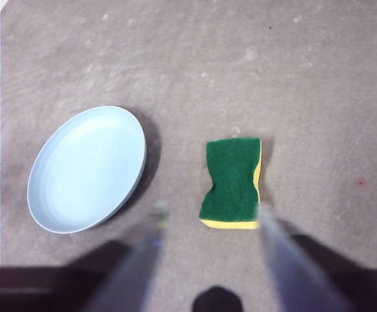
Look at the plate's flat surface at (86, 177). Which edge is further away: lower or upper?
Upper.
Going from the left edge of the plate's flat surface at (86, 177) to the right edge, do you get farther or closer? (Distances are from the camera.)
Closer.
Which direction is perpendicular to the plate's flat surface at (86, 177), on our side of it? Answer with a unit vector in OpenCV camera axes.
(-0.40, -0.42, -0.82)
